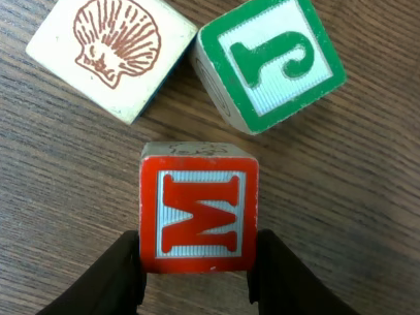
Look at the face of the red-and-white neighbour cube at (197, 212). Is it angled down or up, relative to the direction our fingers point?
up

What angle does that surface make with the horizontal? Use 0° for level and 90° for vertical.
1°

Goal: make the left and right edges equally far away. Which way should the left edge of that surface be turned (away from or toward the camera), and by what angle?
turn it 5° away from the camera

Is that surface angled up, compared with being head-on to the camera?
no

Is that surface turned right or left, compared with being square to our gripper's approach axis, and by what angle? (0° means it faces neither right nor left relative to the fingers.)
6° right

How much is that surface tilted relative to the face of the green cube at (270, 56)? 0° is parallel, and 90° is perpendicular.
1°

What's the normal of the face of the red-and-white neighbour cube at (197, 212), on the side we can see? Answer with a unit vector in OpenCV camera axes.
(0.12, 0.18, -0.98)

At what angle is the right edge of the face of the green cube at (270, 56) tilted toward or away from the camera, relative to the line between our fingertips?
7° away

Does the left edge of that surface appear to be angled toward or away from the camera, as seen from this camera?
toward

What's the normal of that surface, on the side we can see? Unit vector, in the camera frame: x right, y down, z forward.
(0.14, 0.17, -0.97)

